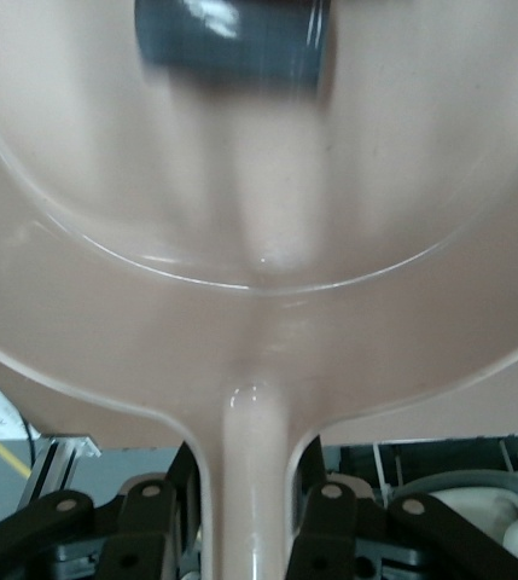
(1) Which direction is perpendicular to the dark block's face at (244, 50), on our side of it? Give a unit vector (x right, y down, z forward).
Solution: (-0.05, 0.60, -0.80)
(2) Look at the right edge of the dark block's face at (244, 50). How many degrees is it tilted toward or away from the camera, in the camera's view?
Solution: Toward by 5°
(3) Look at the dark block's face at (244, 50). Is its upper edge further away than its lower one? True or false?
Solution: False
